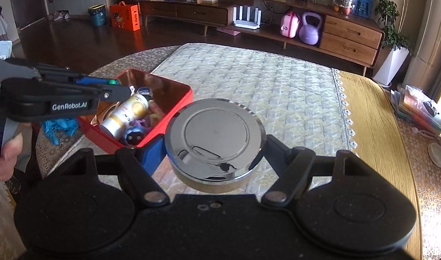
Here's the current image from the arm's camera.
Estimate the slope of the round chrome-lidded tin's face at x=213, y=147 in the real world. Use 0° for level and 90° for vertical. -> 15 degrees
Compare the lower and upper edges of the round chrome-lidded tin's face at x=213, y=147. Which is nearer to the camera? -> Lower
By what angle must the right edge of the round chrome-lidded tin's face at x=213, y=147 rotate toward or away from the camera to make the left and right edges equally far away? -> Turn it away from the camera by 2 degrees
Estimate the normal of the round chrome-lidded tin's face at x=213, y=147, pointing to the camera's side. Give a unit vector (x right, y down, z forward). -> x=-0.01, y=-0.47, z=-0.88
